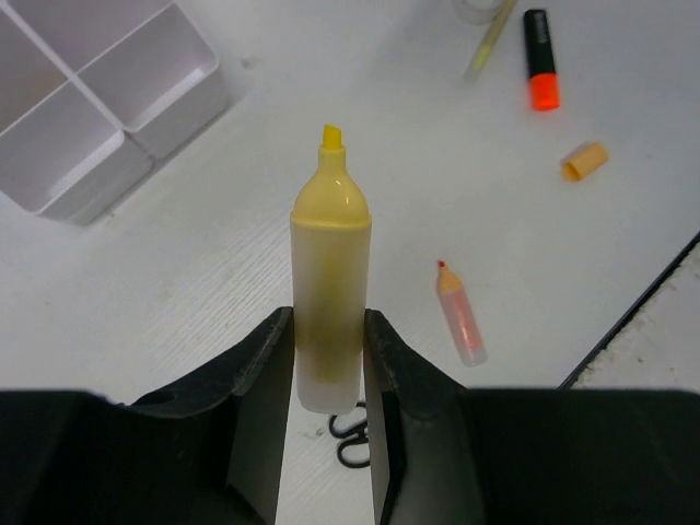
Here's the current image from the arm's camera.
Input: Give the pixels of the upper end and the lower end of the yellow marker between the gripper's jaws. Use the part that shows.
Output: (333, 126) and (326, 413)
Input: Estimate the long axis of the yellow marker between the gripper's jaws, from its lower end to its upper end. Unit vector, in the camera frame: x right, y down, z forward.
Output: x=0.05, y=-0.87, z=-0.49
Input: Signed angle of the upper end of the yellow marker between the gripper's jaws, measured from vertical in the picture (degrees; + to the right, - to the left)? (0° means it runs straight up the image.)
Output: 1
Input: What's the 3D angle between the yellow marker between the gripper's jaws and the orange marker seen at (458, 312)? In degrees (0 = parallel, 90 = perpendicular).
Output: 38°
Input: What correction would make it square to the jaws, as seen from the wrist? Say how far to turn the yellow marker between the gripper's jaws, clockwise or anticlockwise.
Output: turn it anticlockwise by 2°
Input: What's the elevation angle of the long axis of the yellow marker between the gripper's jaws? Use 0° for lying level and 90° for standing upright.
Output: 34°
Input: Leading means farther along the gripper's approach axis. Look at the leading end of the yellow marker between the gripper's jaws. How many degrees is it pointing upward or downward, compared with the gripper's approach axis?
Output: up by 70°
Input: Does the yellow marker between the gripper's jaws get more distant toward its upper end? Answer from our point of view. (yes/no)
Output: no
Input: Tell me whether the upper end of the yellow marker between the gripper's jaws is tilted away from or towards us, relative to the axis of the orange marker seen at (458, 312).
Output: towards
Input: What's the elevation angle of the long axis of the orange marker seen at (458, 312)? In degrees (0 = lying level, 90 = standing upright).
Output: 1°
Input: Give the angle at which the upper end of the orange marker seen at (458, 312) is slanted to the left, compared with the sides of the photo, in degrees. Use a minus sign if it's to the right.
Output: 20
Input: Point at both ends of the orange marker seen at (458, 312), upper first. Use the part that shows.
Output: (439, 260) and (477, 365)
